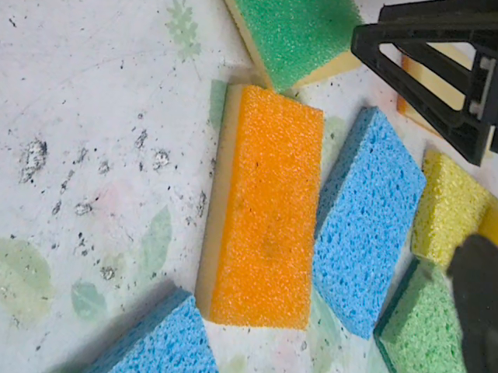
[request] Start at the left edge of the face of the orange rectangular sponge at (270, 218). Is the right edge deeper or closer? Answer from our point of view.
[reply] Deeper.
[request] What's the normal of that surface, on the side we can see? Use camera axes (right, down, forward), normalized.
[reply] (0.66, 0.09, -0.75)
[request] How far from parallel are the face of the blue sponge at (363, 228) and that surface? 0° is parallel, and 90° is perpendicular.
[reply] 1 degree.
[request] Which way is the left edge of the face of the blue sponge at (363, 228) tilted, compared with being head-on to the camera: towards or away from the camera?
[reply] Towards the camera.
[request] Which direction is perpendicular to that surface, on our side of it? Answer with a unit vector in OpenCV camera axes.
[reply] (0.66, 0.08, -0.75)
